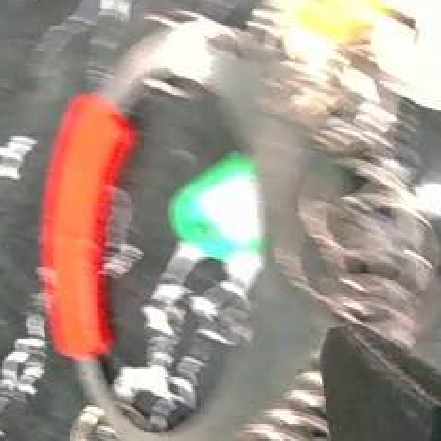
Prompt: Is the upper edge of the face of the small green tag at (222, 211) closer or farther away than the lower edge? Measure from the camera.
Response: closer

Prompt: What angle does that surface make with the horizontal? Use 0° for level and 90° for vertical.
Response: 2°

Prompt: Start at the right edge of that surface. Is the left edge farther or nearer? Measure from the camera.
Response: farther

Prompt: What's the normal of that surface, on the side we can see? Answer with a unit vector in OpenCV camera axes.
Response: (-0.44, 0.22, -0.87)

